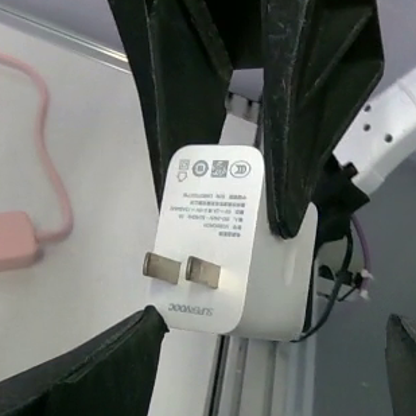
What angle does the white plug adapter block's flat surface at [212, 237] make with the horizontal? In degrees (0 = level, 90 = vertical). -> 48 degrees
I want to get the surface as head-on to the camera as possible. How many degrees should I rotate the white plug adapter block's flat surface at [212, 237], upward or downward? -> turn it 15 degrees downward
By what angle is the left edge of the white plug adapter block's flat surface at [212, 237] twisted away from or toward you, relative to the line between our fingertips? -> 17 degrees away from me
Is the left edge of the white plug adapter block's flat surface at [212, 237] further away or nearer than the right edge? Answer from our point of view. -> further away
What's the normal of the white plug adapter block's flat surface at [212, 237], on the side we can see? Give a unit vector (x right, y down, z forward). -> (-0.44, -0.28, -0.86)
